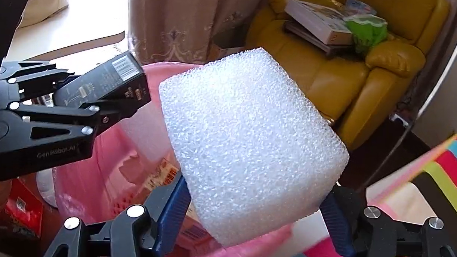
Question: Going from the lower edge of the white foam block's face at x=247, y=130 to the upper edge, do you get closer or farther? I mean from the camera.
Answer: Farther.

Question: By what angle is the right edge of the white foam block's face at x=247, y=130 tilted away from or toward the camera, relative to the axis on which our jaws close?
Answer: Toward by 5°.

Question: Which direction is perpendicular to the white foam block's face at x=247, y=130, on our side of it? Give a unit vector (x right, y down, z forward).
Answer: x=-0.18, y=-0.51, z=-0.84

